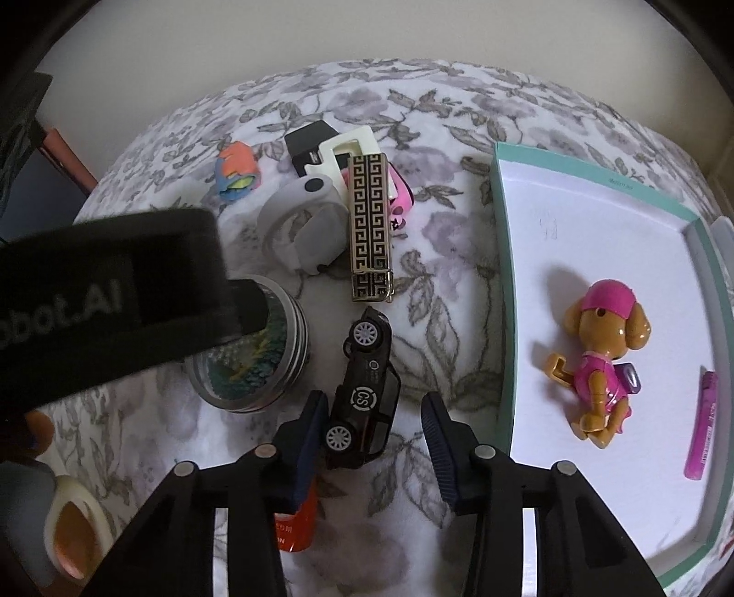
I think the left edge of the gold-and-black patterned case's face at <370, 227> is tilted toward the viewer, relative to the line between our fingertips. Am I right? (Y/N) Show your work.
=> Normal (right, down, forward): x=-0.18, y=0.08, z=-0.98
Line between the fingertips: x=1.00, y=0.00, z=-0.02
Result: N
